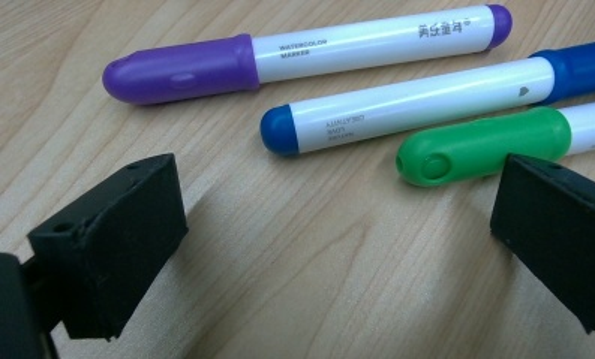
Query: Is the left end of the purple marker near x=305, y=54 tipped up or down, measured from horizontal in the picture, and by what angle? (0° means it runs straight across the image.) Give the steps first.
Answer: Ends: left x=105, y=86; right x=511, y=22
Result: 9° down.
